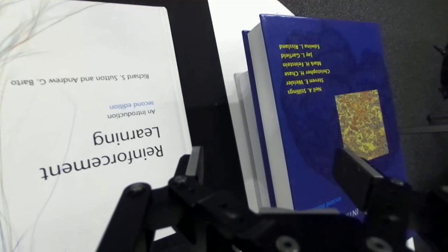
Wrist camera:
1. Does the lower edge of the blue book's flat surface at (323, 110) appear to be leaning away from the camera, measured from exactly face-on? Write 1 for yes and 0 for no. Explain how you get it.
Normal (right, down, forward): (0.45, -0.09, -0.89)
Result: 0
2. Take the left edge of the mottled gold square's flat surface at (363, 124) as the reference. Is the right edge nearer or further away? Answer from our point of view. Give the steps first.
Normal (right, down, forward): (0.46, -0.09, -0.88)
Result: Further away.
